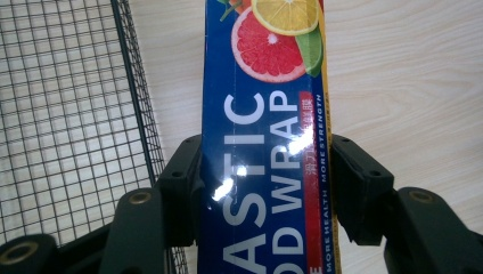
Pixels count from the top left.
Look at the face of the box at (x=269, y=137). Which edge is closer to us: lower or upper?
Lower.
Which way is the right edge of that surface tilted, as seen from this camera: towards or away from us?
Away.
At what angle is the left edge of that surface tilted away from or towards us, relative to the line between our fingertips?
4 degrees towards.
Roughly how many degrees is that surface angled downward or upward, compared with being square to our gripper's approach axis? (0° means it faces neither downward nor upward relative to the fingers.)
31 degrees up.
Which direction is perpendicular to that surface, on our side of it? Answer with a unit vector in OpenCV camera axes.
x=0.07, y=-0.23, z=-0.97
